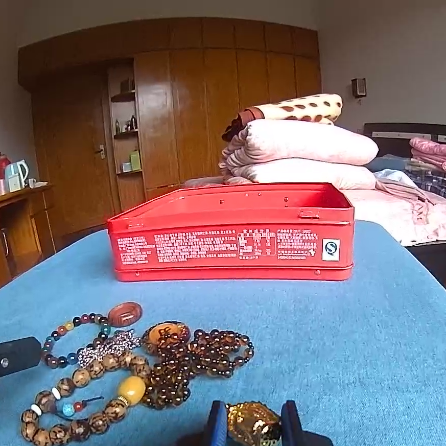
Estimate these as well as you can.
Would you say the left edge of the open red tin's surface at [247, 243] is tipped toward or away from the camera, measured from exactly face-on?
Away from the camera
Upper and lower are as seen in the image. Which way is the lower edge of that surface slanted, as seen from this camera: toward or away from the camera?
Away from the camera
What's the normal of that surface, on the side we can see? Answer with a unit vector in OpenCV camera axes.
x=-0.23, y=0.21, z=-0.95
